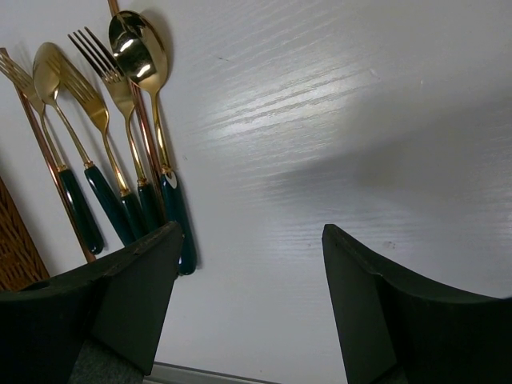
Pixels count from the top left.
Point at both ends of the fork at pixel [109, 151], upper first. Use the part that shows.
[70, 52] and [143, 236]
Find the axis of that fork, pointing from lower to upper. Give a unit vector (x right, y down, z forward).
[-0.31, -0.94, -0.18]
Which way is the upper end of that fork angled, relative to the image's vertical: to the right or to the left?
left
